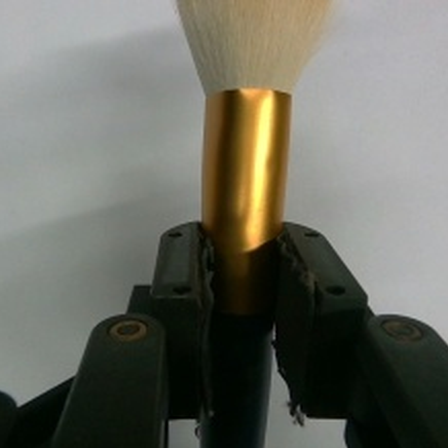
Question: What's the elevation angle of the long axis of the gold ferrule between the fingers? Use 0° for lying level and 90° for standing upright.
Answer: 29 degrees

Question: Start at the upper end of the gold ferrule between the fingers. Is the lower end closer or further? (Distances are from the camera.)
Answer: Further

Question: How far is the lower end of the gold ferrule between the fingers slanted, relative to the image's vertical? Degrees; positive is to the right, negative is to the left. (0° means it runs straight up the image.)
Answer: -1

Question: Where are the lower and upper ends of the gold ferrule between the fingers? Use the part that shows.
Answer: (243, 313) and (247, 89)

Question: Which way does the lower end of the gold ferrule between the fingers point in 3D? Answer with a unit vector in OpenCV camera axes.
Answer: x=0.00, y=0.95, z=0.32

